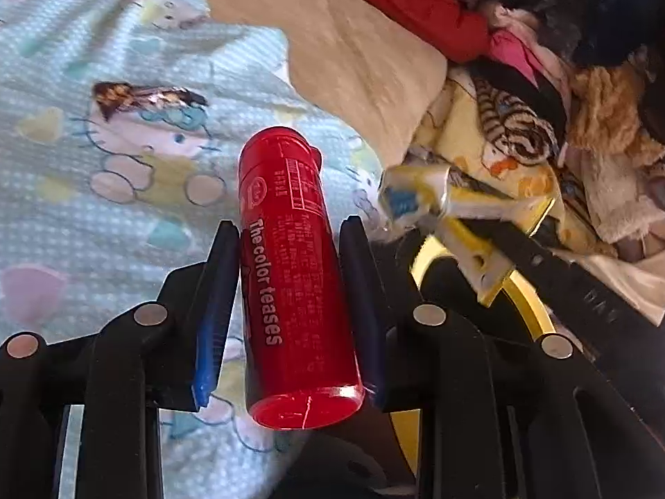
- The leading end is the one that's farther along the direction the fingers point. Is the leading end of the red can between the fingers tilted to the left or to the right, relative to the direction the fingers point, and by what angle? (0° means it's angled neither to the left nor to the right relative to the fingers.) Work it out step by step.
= Ends: upper x=272, y=126; lower x=317, y=428
Axis, lower to upper (right, down, forward): (-0.18, -0.90, 0.40)
Fingers: (-0.11, -0.51, 0.85)
Result: to the left by 8 degrees
